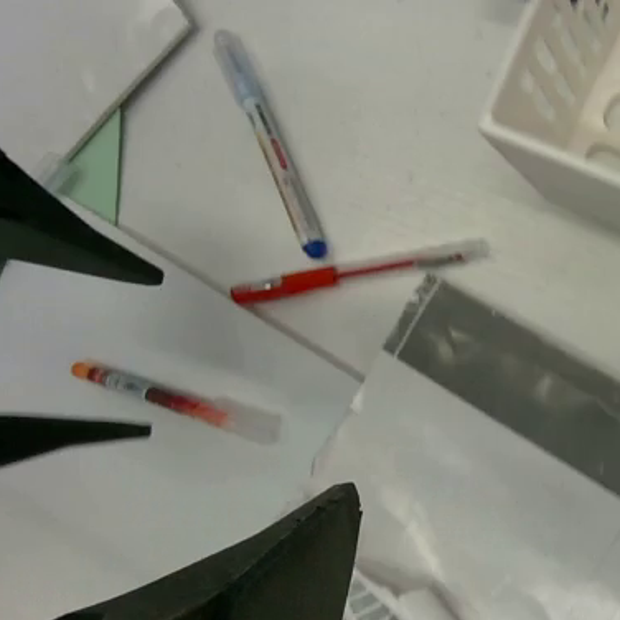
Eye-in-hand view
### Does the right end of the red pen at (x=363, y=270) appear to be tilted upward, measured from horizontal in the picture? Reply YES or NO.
YES

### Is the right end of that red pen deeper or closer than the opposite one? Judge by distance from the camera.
closer

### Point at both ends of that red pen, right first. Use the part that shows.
(x=487, y=246) and (x=231, y=295)

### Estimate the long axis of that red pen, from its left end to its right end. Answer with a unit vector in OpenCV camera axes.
[0.85, -0.17, -0.50]

